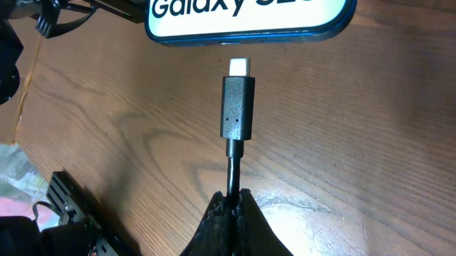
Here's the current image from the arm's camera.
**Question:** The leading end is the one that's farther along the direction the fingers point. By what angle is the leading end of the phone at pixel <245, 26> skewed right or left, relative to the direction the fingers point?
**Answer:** 67° left

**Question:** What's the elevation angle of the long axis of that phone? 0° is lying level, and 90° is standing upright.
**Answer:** 12°

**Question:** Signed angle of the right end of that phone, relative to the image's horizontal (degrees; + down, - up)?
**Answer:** -1

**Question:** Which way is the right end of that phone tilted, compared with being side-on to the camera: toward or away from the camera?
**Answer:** toward the camera

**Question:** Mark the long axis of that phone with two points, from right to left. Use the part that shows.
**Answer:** <352, 25> and <145, 28>

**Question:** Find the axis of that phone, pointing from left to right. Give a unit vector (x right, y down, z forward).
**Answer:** x=0.92, y=0.15, z=-0.35

